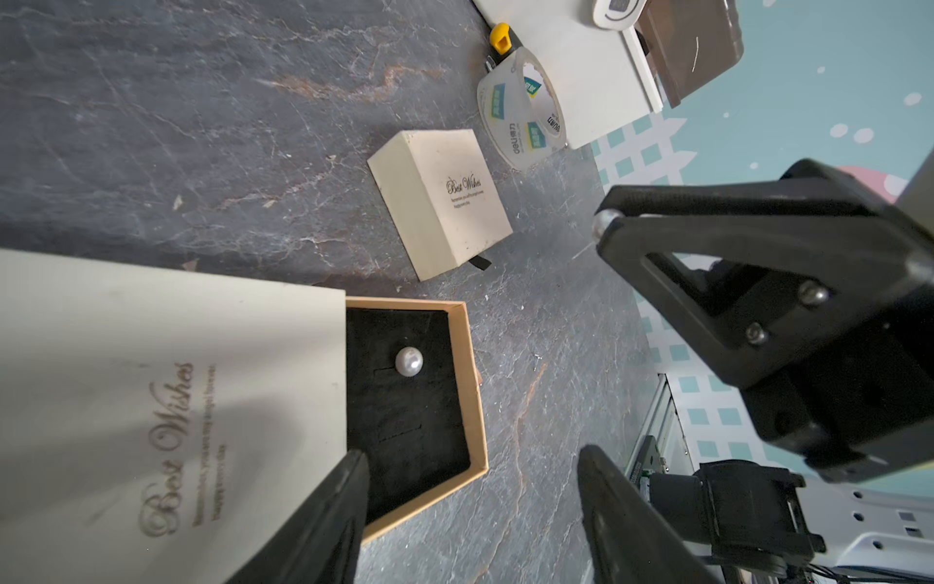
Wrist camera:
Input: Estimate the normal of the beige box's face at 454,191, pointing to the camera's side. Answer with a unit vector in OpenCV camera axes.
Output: x=0.75, y=-0.23, z=-0.62
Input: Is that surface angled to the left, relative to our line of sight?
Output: no
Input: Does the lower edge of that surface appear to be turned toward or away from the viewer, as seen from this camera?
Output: toward
